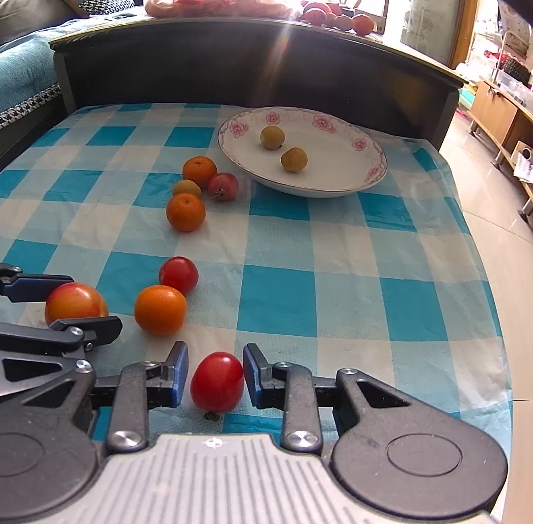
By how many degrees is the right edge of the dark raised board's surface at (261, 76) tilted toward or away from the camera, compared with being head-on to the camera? toward the camera by 7°
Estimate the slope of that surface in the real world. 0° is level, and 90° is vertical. 89°
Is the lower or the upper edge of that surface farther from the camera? the lower edge
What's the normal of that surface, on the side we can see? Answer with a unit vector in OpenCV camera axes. x=-0.15, y=0.79, z=-0.60
